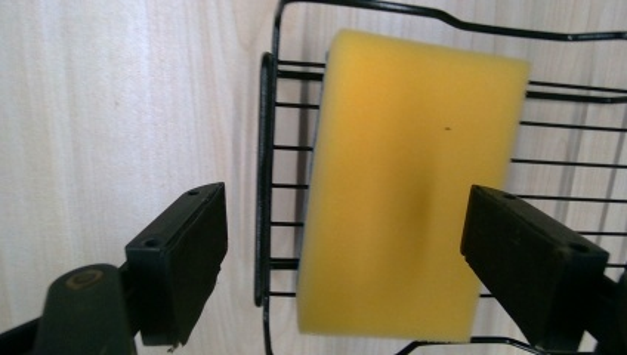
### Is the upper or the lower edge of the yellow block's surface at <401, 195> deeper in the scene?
the lower edge

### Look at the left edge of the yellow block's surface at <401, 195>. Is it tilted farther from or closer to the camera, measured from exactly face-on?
closer to the camera

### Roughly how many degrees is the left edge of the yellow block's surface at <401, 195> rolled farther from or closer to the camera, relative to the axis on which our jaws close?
closer to the camera by 4 deg

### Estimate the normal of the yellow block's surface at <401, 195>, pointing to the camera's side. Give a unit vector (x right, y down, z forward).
(0.08, 0.20, -0.98)

